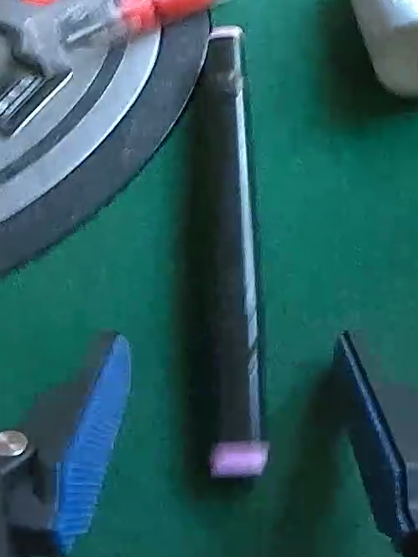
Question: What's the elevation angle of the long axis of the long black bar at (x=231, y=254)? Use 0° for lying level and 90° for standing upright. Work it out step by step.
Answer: Ends: upper (x=216, y=27); lower (x=246, y=480)
Axis, lower to upper (right, down, forward): [-0.04, -0.91, 0.42]
Up: [-0.13, -0.43, -0.89]
Result: 1 deg

